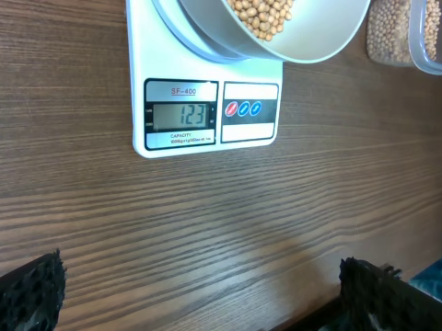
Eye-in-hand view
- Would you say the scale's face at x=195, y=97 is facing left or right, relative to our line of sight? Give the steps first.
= Normal (right, down, forward): (0.58, 0.24, -0.78)
Result: Right
